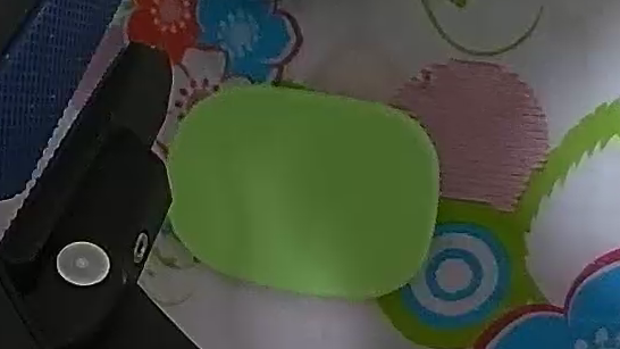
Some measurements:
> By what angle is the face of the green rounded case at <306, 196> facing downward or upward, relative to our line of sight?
7° downward
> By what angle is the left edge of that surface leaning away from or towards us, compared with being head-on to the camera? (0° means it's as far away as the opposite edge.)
9° away from us
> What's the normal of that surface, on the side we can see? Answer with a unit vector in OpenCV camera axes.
(-0.15, 0.08, -0.98)
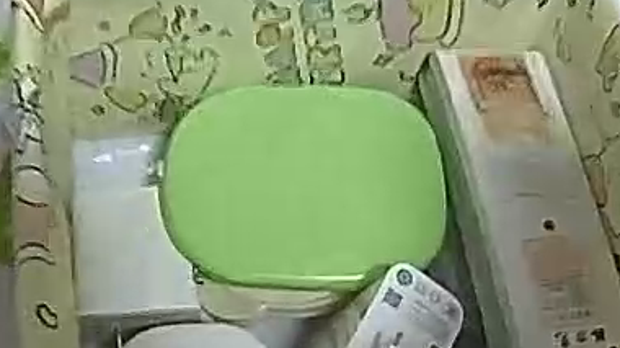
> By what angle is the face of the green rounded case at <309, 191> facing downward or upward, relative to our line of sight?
29° upward
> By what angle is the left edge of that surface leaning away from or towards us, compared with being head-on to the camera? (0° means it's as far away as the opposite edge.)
7° towards us
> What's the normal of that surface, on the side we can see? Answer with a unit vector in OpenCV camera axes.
(0.11, -0.50, -0.86)
